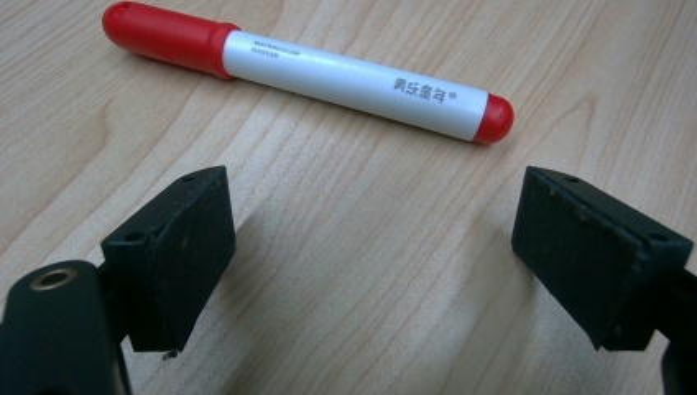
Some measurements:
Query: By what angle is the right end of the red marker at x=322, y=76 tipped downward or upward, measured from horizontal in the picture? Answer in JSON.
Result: {"direction": "down", "degrees": 15}
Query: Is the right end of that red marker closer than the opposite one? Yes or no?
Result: yes
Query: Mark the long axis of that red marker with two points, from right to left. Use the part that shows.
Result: x=510, y=126 and x=102, y=18
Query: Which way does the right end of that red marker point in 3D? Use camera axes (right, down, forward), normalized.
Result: x=0.95, y=0.29, z=-0.12
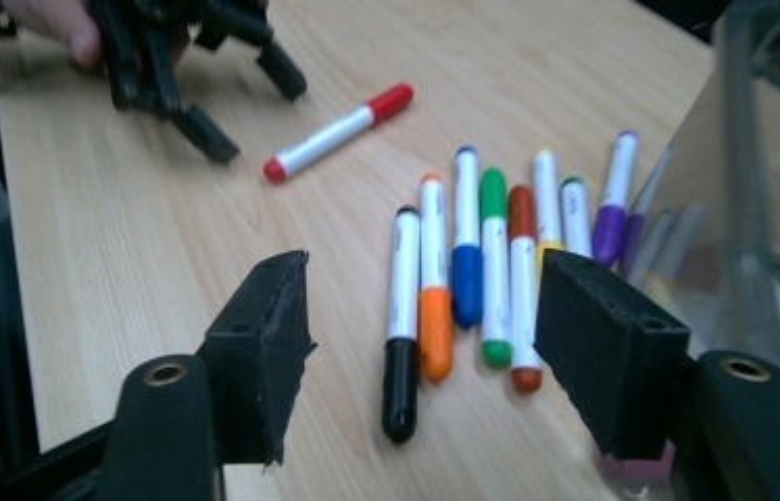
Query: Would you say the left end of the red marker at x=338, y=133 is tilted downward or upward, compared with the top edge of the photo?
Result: down
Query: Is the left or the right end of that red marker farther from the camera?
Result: the right end
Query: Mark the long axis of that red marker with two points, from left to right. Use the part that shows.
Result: x=265, y=176 and x=412, y=89
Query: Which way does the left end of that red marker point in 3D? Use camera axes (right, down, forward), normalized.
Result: x=-0.68, y=0.56, z=-0.47
